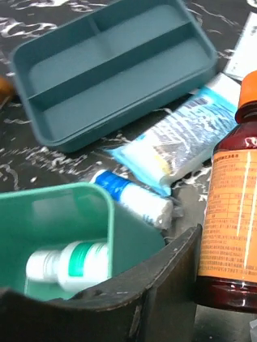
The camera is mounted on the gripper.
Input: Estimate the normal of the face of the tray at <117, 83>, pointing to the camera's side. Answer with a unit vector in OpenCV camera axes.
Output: (-0.39, -0.38, -0.84)
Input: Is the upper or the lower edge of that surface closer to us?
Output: The lower edge.
